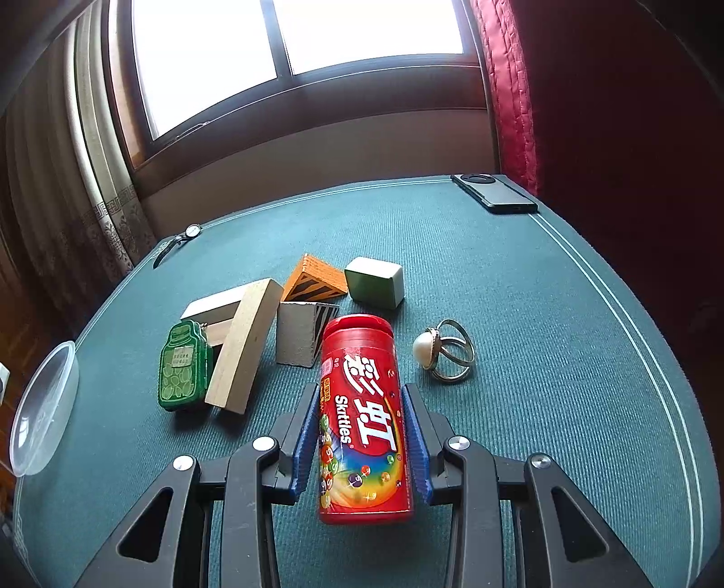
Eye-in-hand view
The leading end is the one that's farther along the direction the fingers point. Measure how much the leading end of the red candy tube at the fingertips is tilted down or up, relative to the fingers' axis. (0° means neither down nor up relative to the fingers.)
Up by 38 degrees.

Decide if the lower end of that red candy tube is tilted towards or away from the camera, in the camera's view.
Towards the camera.

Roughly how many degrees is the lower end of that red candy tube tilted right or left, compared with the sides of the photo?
Right by 1 degree.

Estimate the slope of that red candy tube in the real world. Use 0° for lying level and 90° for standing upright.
10 degrees.

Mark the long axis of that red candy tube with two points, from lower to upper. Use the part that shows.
[364, 523] and [359, 314]

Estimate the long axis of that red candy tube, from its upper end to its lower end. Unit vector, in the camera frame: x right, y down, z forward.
(0.02, 0.74, -0.67)

